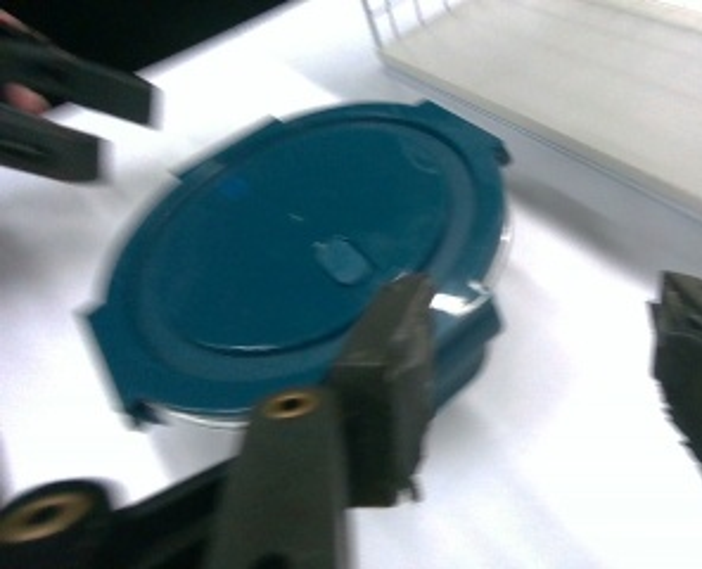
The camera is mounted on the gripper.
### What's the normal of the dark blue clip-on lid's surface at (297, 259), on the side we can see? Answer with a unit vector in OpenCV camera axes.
(-0.34, -0.60, -0.73)

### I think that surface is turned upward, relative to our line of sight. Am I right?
yes

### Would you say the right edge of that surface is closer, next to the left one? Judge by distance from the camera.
yes

